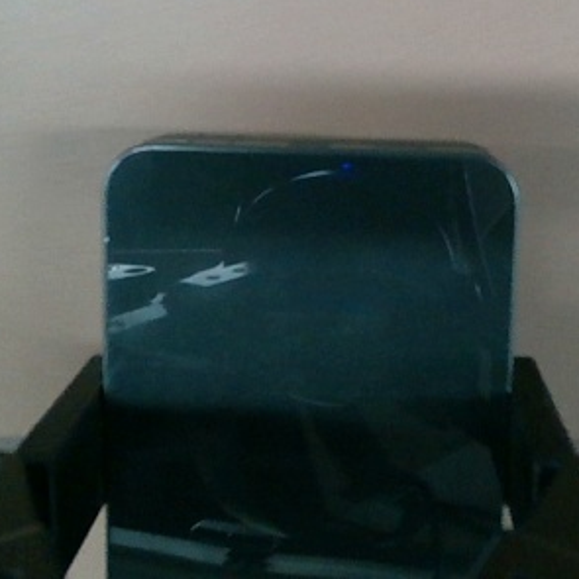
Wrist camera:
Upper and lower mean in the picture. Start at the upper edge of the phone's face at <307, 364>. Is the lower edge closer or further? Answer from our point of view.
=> Further.
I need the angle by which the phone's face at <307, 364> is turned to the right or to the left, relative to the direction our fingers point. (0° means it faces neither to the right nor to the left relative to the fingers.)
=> Left by 1°.
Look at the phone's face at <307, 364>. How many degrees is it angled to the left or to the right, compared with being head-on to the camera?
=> Left by 5°.
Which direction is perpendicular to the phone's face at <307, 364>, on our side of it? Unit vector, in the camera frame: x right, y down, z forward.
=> [-0.10, 0.25, -0.96]
